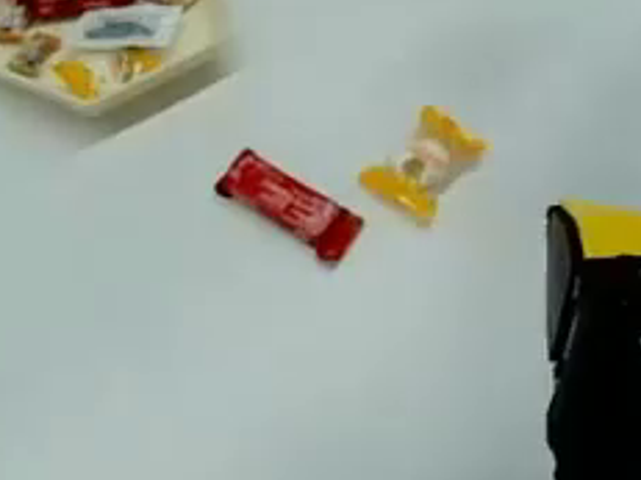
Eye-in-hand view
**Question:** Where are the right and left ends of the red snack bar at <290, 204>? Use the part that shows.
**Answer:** <351, 243> and <230, 163>

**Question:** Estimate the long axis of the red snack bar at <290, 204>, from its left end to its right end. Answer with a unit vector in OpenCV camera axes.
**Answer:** x=0.81, y=0.56, z=-0.16

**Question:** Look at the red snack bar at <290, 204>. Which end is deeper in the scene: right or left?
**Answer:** Left.

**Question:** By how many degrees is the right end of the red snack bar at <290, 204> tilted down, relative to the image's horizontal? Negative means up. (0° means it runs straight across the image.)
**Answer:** 33

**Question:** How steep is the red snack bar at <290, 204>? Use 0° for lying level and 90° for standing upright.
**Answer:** 3°.

